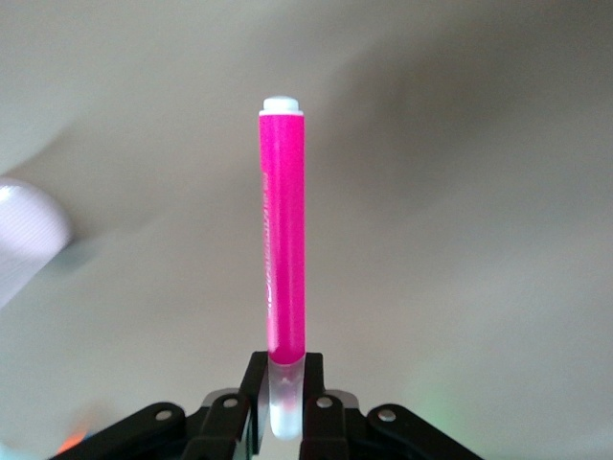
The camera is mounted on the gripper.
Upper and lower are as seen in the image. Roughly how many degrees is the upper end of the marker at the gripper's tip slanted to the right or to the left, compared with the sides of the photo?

0 deg.

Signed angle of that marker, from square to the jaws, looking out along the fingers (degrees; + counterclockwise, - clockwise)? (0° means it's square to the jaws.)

-2

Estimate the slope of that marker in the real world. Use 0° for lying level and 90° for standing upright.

19 deg.

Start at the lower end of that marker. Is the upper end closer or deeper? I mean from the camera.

Closer.

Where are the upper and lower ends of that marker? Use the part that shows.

284,97 and 286,438

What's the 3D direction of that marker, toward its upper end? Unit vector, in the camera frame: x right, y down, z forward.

x=0.01, y=-0.95, z=-0.31

